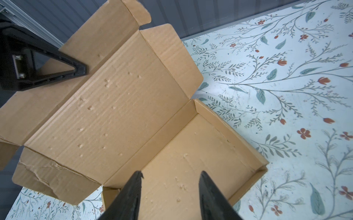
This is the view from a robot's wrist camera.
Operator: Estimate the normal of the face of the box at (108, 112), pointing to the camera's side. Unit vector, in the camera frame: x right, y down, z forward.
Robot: x=0.39, y=0.42, z=-0.82
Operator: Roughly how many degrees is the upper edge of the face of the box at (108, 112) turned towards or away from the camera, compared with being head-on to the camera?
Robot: 25 degrees towards
